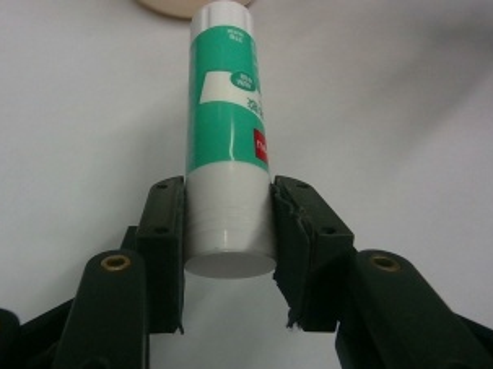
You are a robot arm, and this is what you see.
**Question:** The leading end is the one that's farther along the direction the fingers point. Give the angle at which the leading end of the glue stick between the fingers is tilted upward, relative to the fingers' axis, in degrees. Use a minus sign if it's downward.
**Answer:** 48

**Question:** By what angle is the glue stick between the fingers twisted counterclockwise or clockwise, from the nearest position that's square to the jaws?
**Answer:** 0°

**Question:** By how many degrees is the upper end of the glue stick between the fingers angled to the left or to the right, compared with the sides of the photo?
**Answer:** left by 2°

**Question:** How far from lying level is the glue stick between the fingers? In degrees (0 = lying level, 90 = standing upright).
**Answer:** 4°

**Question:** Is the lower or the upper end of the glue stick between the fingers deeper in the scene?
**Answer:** upper

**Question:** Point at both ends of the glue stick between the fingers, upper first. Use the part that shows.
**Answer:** x=221, y=1 and x=232, y=277

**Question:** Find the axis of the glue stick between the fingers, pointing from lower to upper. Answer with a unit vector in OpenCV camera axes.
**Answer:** [-0.06, -0.90, 0.44]

